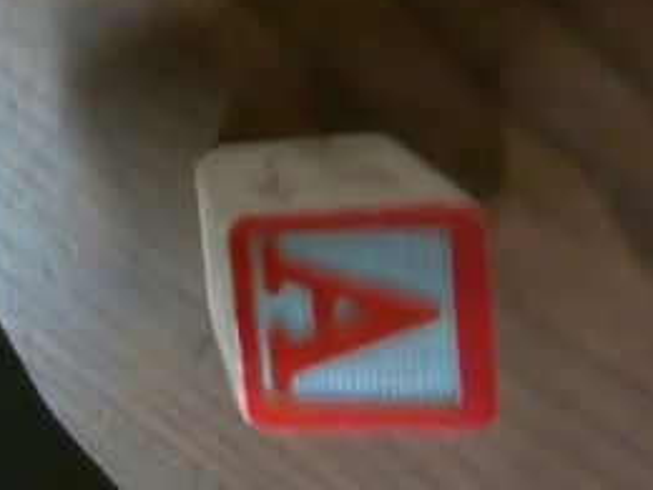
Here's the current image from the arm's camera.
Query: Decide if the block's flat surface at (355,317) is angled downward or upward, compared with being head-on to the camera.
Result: Down
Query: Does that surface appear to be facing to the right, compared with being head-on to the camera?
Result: Yes
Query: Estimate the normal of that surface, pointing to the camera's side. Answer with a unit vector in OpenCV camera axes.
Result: x=0.21, y=0.31, z=-0.93
